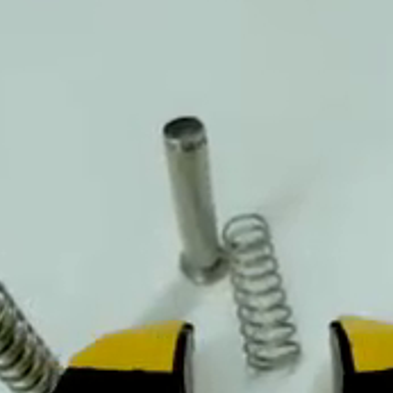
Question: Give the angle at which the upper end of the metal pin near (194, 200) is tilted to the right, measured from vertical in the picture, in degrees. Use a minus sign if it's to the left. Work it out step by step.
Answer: Ends: upper (183, 117); lower (206, 283)
Result: -8

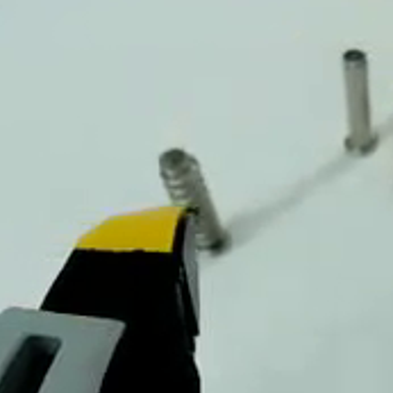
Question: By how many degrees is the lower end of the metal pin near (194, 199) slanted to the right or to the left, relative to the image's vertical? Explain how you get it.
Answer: Ends: lower (221, 248); upper (169, 149)
Result: Right by 27 degrees

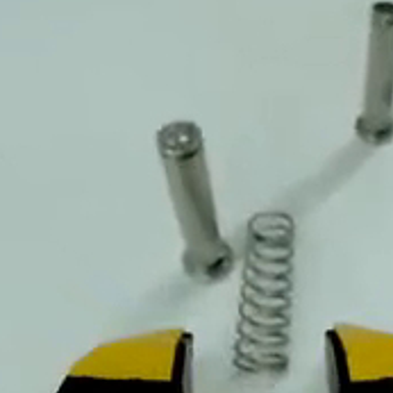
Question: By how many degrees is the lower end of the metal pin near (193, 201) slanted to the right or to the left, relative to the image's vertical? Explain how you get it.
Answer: Ends: lower (212, 279); upper (175, 122)
Result: Right by 13 degrees

